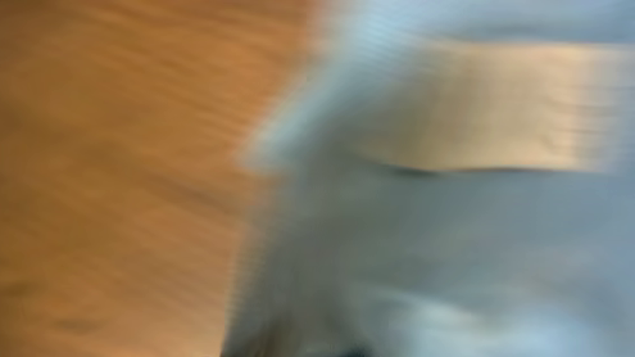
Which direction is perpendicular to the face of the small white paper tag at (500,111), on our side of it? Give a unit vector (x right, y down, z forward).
[-0.18, -0.05, -0.98]

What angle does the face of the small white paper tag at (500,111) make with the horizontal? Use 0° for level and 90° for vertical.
5°

